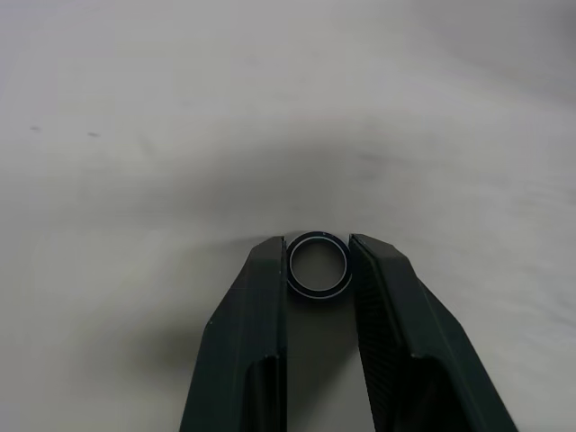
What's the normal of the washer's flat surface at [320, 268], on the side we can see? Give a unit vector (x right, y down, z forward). x=-0.05, y=-0.56, z=-0.83
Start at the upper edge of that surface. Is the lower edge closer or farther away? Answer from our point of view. Closer
